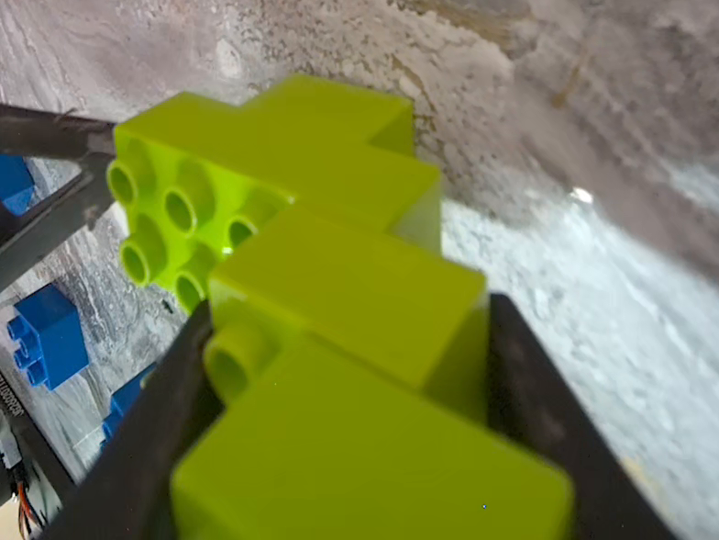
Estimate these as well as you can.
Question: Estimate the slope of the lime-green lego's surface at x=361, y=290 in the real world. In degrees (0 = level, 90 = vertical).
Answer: 87 degrees.

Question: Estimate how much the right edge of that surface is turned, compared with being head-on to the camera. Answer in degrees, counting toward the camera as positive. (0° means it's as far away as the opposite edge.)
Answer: 2

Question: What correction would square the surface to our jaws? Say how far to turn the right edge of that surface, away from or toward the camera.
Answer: Turn it away from the camera by 2 degrees.

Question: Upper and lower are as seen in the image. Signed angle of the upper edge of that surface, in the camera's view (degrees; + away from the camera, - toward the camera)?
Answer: 45

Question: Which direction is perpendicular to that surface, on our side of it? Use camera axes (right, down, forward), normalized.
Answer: x=-0.02, y=-0.73, z=-0.69

